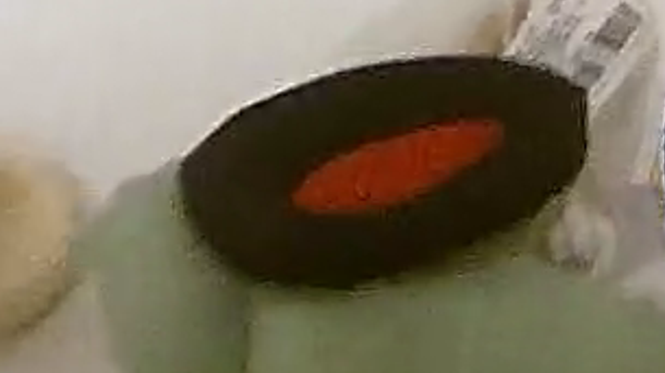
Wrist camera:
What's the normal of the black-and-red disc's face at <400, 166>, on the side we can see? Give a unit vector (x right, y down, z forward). x=-0.04, y=-0.69, z=-0.72
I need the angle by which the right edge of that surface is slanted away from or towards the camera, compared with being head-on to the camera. towards the camera by 1°
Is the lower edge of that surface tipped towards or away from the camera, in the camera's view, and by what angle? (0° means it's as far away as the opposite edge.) towards the camera by 44°
